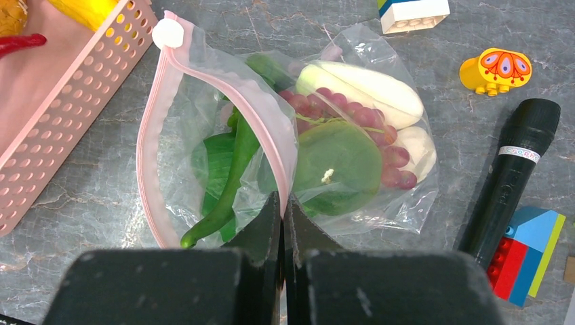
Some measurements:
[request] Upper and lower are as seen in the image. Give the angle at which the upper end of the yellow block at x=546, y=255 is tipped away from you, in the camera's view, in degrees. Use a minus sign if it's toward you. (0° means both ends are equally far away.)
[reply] 6
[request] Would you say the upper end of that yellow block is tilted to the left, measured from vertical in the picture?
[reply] No
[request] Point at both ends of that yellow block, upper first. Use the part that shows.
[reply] x=562, y=215 and x=531, y=296
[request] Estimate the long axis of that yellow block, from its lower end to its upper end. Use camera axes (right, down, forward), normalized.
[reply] [0.42, -0.91, 0.07]
